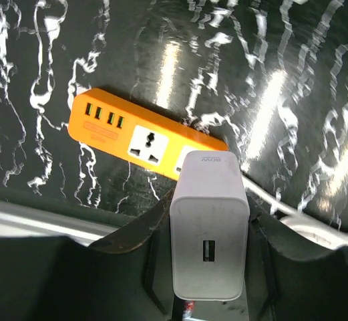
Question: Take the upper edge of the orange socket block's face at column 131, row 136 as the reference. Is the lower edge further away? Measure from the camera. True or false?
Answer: true

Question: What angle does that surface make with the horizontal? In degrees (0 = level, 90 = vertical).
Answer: 0 deg

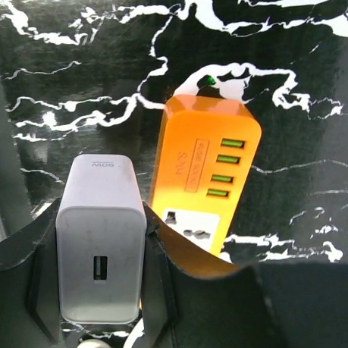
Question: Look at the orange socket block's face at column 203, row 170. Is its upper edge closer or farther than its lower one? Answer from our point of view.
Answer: closer

